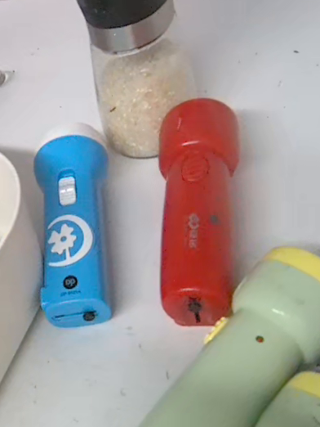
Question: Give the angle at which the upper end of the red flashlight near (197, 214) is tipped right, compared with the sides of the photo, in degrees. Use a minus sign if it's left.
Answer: 2

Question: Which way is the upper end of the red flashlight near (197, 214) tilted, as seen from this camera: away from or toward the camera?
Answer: Away.

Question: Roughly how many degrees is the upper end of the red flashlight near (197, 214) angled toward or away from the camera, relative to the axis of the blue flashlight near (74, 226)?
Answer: Away by 4 degrees.

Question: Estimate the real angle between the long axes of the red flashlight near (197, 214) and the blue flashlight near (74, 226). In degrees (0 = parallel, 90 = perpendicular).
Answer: 9 degrees.

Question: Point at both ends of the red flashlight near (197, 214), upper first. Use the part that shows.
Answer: (201, 98) and (194, 325)

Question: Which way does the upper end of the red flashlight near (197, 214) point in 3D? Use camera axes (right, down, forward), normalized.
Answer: x=0.05, y=-0.80, z=0.60

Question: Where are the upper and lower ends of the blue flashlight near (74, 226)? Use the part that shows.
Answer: (71, 123) and (76, 326)

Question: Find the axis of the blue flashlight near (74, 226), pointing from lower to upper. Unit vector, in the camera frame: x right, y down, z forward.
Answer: x=-0.11, y=-0.82, z=0.56

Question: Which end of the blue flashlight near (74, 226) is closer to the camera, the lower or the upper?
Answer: Lower.

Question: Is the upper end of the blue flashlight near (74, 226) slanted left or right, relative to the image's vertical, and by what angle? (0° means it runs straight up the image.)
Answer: Left by 2 degrees.

